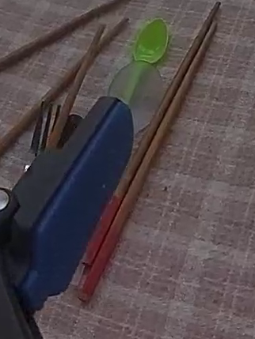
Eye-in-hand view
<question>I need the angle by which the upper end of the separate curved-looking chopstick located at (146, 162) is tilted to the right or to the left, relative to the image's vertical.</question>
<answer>Right by 25°</answer>
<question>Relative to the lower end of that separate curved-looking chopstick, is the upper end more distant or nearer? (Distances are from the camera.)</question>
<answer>More distant</answer>
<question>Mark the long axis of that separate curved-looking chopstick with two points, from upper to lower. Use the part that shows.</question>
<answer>(215, 22) and (82, 301)</answer>
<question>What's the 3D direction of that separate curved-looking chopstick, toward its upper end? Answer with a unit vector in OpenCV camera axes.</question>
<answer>(0.43, -0.85, 0.30)</answer>
